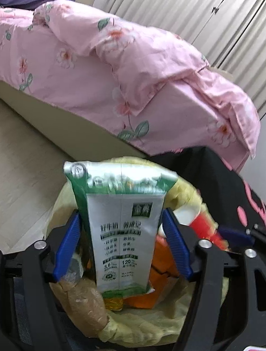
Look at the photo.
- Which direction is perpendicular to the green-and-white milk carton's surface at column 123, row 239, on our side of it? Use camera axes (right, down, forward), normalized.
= [0.21, 0.19, -0.96]
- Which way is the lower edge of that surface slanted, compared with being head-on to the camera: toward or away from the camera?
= Away from the camera
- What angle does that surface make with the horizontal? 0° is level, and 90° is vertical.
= 49 degrees
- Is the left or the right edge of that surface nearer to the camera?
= The left edge
